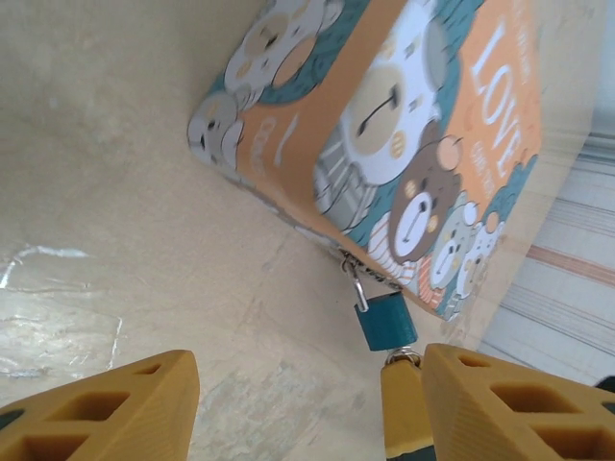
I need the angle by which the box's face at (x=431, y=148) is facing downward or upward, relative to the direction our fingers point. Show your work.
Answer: Normal (right, down, forward): x=0.69, y=0.33, z=-0.64
Fingers: x=0.01, y=-0.44, z=0.90
Result: 1 degree down
